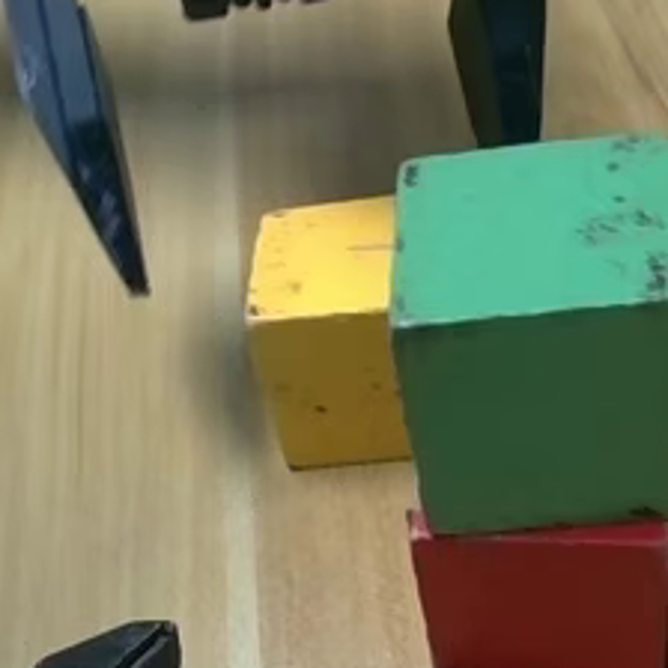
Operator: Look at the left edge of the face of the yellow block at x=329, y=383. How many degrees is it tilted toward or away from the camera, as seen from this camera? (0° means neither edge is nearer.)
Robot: Away by 4 degrees.
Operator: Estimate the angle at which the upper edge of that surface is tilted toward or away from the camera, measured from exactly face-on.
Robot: Toward by 38 degrees.
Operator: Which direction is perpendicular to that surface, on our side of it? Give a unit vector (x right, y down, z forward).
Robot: x=-0.05, y=0.58, z=-0.81
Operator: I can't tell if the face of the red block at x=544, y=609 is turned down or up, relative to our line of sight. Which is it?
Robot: Down.
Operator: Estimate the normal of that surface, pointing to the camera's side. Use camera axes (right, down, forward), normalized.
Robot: x=-0.15, y=0.59, z=-0.79
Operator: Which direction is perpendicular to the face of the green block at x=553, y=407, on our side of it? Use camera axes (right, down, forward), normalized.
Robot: x=-0.05, y=0.62, z=-0.79
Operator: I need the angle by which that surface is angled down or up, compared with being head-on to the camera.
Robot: Down by 42 degrees.
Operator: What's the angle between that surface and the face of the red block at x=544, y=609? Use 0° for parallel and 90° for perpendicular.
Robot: 6 degrees.
